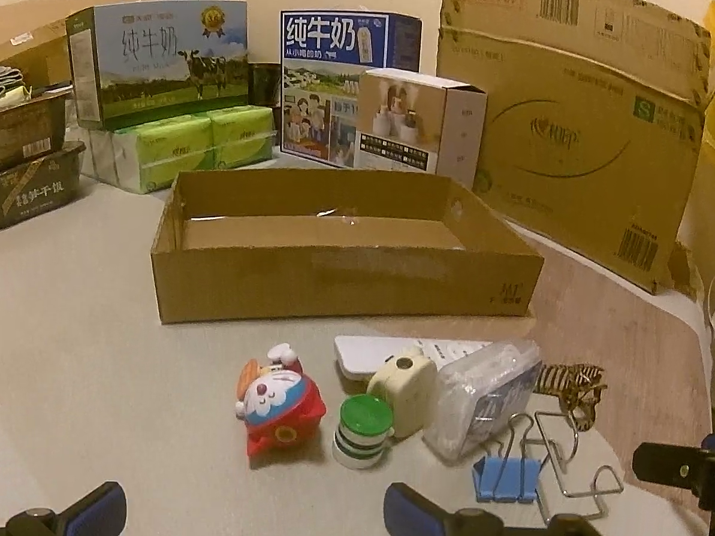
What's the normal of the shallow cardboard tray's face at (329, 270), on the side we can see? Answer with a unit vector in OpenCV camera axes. x=0.24, y=0.51, z=-0.83
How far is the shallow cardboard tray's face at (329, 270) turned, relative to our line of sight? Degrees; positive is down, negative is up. 31
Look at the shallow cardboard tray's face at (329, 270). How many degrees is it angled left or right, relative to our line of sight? Right by 13 deg
